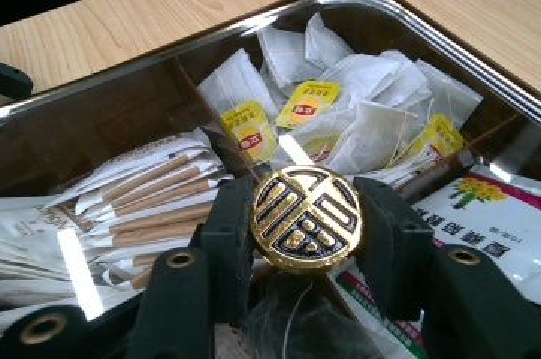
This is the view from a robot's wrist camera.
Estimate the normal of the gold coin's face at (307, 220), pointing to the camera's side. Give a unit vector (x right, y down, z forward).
(-0.09, -0.52, -0.85)

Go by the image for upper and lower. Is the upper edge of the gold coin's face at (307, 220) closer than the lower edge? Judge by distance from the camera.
nope

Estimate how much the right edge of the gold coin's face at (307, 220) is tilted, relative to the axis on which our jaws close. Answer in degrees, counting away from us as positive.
-5

